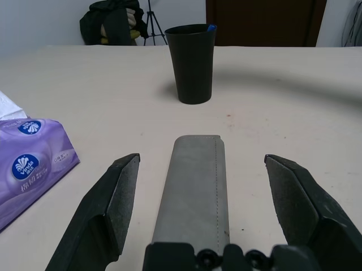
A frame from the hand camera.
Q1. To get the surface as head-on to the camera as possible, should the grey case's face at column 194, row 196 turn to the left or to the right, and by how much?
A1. Turn it to the right by 5 deg

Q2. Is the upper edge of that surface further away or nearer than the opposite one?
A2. Further away

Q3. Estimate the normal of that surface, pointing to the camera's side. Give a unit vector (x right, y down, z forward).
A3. x=-0.11, y=-0.81, z=-0.58

